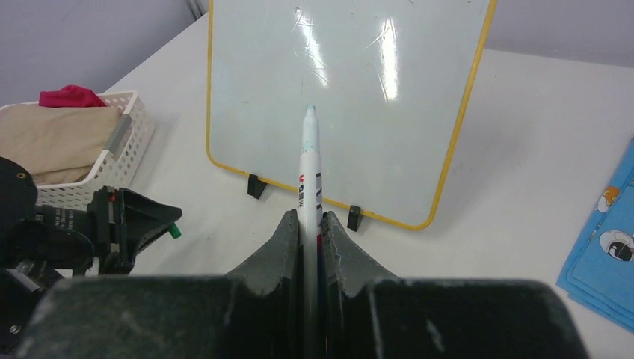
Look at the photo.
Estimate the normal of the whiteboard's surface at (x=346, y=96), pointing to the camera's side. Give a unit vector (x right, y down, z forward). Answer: [-0.44, 0.26, -0.86]
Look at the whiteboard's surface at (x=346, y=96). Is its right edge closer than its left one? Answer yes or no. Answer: yes
